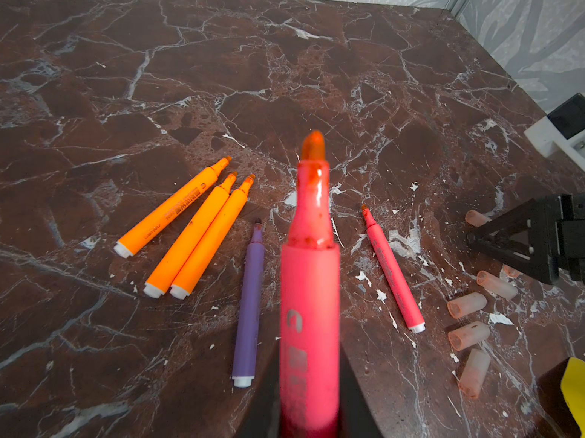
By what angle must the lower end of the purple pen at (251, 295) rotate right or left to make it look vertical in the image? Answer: turn it right by 6°
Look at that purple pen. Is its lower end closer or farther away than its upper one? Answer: closer
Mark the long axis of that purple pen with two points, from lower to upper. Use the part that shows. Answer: (241, 387) and (258, 219)
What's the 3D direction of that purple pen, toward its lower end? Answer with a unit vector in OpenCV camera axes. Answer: (-0.03, 0.89, -0.46)
